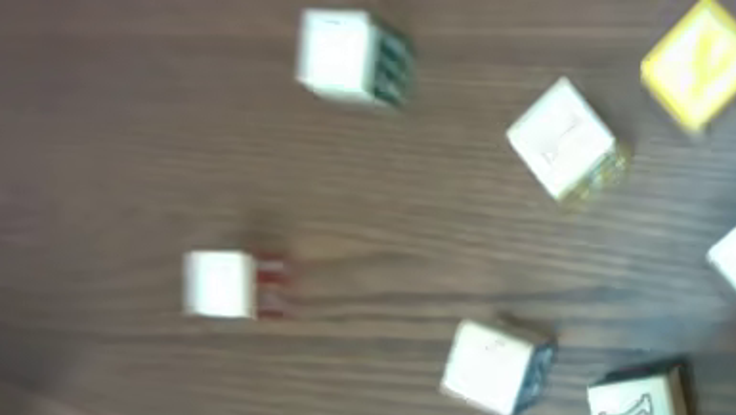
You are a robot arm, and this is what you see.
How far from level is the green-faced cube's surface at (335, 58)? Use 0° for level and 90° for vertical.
4°.
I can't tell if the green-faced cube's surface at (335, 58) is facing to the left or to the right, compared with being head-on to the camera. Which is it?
Left.
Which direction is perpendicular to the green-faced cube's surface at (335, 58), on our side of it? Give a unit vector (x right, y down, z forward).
(-0.54, -0.05, -0.84)
